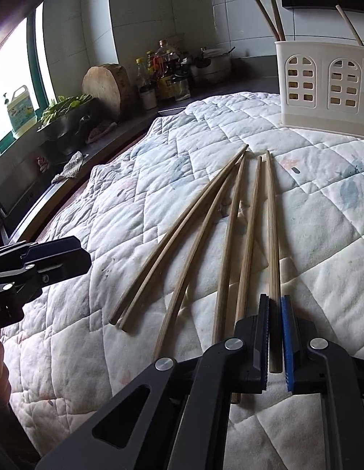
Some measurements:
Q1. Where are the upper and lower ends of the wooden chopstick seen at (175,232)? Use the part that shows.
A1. (248,145) and (116,327)

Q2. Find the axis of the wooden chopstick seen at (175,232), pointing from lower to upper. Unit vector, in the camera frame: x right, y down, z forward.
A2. x=0.54, y=-0.73, z=0.42

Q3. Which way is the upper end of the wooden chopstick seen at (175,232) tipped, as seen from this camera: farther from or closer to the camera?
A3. Farther.

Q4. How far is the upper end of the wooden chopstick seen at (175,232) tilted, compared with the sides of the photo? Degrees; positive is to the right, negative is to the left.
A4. 36

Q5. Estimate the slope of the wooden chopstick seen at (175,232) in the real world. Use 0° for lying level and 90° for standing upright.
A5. 1 degree.

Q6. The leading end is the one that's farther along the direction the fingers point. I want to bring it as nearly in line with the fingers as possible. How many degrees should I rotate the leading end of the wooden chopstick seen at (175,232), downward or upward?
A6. Turn it 39 degrees down.

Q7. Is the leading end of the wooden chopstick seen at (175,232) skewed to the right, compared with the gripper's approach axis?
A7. Yes.

